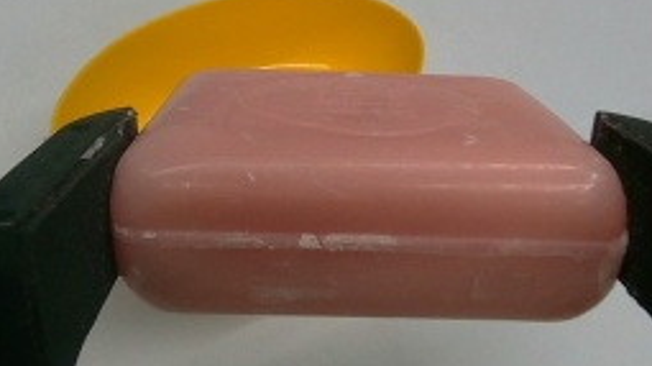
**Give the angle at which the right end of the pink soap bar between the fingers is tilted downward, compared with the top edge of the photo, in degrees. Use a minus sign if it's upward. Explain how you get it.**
Ends: right (627,241); left (111,202)
Result: 4

